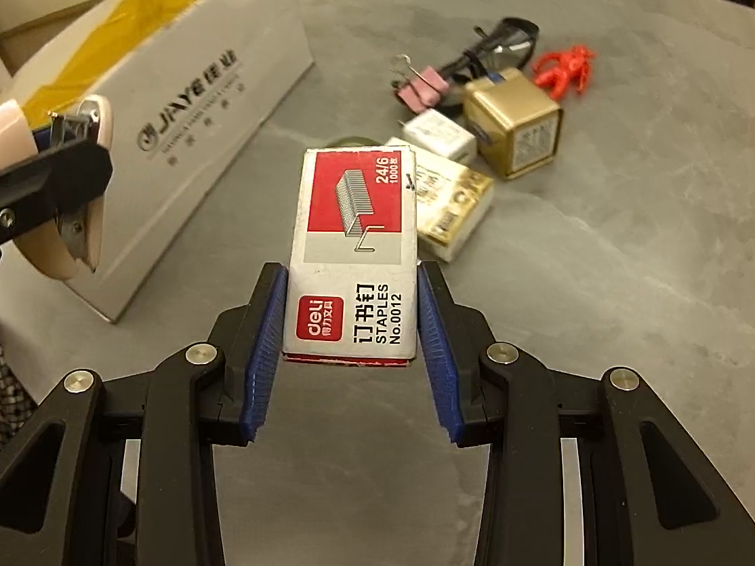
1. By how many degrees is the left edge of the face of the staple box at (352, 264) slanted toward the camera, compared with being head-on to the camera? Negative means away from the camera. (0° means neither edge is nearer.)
-6
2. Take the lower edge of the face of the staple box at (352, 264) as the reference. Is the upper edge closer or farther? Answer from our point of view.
Farther
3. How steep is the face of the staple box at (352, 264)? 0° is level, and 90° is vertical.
15°
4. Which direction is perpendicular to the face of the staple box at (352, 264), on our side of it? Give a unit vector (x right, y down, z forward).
[-0.04, -0.25, -0.97]
